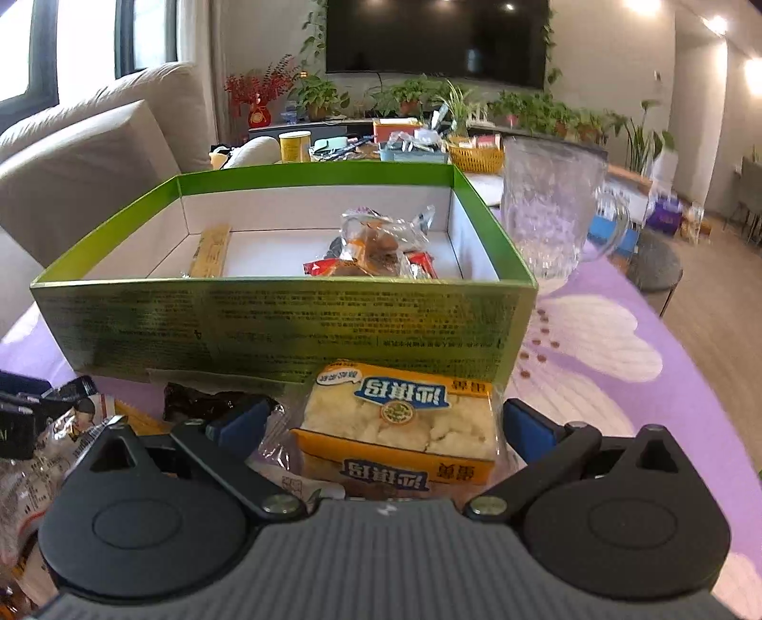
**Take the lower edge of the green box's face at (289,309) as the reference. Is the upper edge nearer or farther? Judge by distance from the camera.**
Nearer.

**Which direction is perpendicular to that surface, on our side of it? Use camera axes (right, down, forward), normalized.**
[-0.03, 0.59, -0.81]

